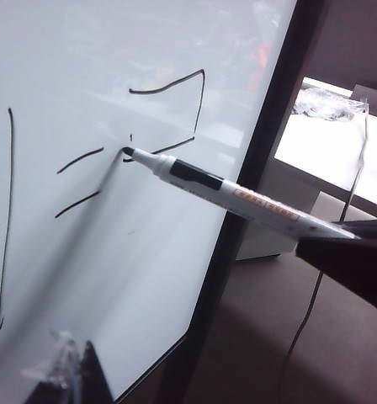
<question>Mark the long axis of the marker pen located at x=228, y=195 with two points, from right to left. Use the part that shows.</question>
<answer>x=353, y=248 and x=122, y=149</answer>
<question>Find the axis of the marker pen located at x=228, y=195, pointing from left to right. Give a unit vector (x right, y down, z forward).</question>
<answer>(0.91, 0.41, -0.08)</answer>
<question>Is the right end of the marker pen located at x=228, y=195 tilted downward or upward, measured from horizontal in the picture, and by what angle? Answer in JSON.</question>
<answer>{"direction": "down", "degrees": 23}</answer>
